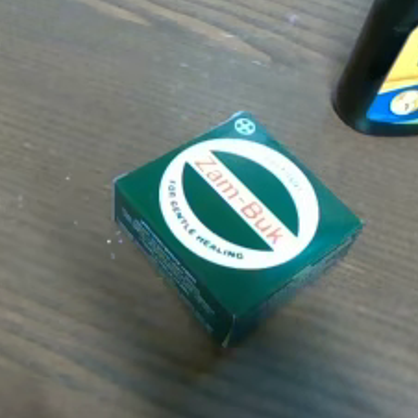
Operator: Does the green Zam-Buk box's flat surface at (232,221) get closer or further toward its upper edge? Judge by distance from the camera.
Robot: further
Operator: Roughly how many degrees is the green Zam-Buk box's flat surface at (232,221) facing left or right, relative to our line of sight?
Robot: right by 13°
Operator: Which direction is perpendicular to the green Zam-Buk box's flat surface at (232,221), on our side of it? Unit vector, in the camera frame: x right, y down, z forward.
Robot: (0.15, -0.56, -0.81)
